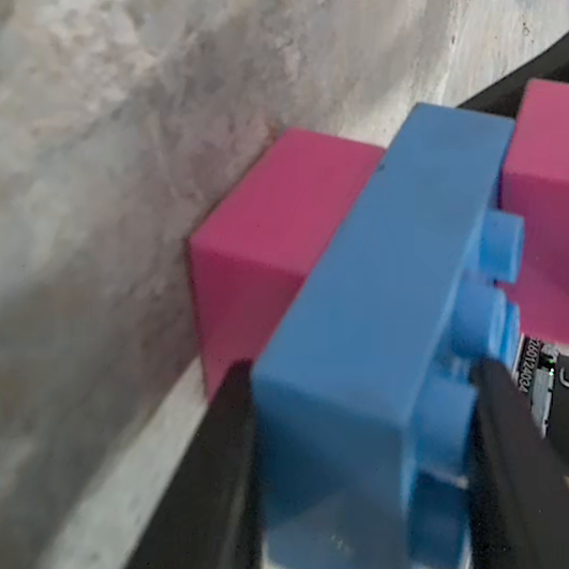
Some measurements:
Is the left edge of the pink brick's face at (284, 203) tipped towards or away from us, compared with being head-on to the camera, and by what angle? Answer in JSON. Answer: {"direction": "away", "degrees": 5}
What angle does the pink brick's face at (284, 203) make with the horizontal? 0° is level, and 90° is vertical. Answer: 86°
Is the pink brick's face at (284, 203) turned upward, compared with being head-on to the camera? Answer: Yes
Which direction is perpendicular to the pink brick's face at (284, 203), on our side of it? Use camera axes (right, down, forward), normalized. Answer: x=-0.06, y=-0.73, z=-0.69
